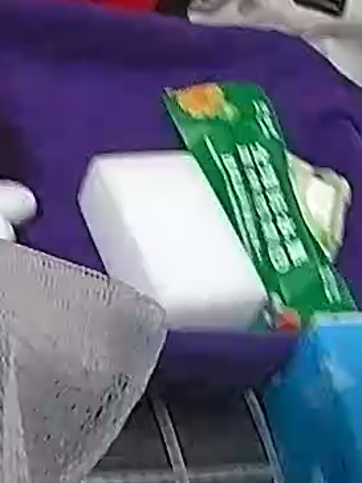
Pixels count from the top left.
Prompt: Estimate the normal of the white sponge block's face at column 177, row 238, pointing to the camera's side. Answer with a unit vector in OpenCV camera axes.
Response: (0.33, -0.63, -0.71)

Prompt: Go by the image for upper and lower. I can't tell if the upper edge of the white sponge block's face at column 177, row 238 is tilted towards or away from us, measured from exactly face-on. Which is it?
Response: away from us

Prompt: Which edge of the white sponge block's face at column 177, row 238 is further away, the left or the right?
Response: the right edge

